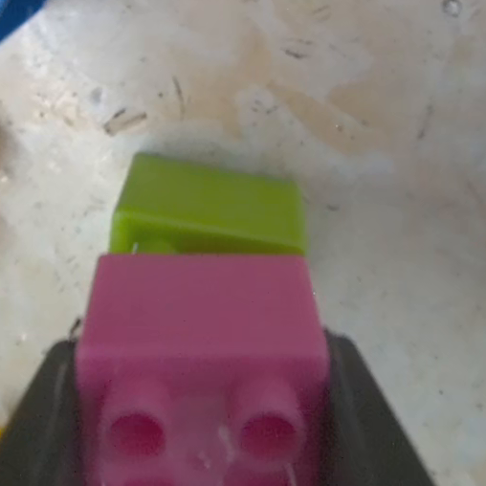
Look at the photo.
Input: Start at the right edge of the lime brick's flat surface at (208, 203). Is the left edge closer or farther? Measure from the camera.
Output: closer
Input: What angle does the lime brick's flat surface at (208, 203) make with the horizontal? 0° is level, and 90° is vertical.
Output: 87 degrees
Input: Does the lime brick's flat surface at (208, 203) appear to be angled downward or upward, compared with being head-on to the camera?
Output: up
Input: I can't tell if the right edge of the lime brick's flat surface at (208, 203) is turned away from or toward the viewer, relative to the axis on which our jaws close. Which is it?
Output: away
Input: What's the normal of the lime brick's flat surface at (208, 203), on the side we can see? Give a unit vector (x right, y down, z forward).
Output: [0.21, -0.77, -0.60]
